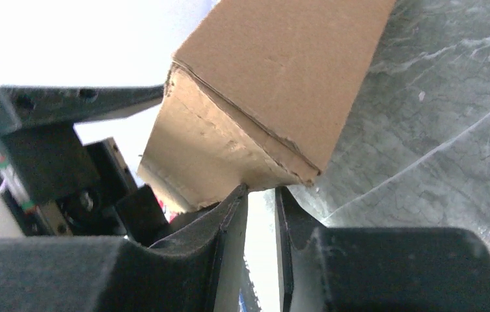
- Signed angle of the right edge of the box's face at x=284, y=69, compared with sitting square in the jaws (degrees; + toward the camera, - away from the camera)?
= -16
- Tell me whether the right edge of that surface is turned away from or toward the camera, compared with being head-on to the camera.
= Away
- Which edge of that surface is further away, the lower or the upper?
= Upper
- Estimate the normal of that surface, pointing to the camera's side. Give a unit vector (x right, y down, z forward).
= [0.17, -0.15, -0.97]
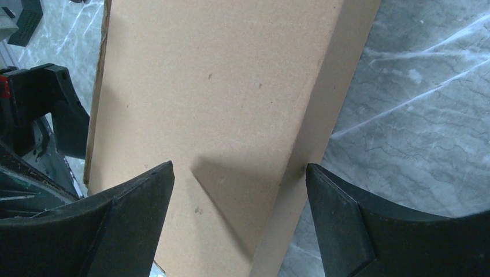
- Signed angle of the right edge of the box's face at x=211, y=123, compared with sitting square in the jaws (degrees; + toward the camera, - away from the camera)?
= 33
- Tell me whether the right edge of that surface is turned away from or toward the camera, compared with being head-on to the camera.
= Toward
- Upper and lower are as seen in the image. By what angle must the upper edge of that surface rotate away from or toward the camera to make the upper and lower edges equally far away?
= Turn it away from the camera by 1 degree
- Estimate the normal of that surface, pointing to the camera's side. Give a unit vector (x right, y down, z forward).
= [-0.56, 0.06, -0.83]
